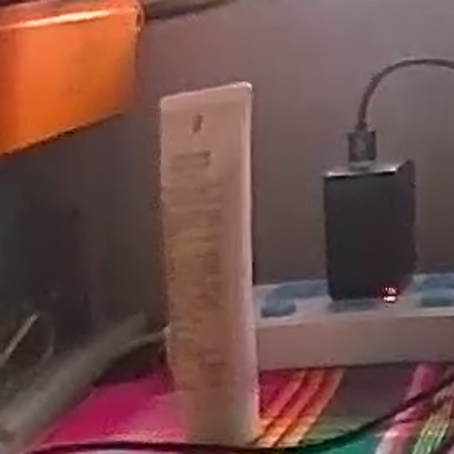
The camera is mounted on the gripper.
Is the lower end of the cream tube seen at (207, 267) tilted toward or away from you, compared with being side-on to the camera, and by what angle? away by 8 deg
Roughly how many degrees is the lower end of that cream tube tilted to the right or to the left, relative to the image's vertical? right by 1 deg
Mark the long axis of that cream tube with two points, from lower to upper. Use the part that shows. (218, 448) and (209, 87)
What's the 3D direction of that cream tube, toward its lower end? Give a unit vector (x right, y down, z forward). (0.08, 0.99, 0.11)
